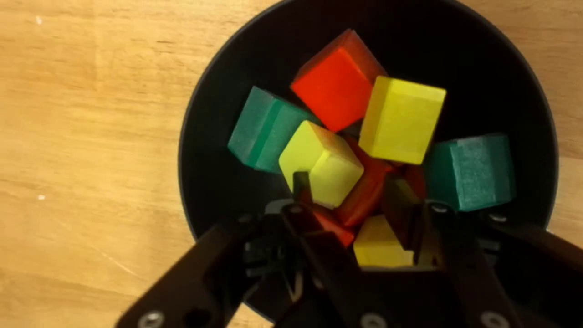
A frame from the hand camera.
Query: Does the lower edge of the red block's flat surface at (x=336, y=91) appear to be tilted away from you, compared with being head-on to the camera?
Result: Yes.
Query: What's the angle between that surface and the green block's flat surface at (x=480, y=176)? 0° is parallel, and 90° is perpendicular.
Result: 41 deg.
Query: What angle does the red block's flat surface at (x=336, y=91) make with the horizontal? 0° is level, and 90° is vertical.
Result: 25 deg.
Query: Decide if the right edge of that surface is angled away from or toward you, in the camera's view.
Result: Toward.
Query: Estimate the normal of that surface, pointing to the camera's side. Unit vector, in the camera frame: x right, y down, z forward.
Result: (-0.25, 0.56, -0.79)
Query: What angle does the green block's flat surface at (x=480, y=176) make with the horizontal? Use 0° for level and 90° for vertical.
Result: 21 deg.
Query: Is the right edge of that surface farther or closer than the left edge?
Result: Farther.
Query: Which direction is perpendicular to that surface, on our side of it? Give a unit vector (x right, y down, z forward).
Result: (0.21, 0.07, -0.98)
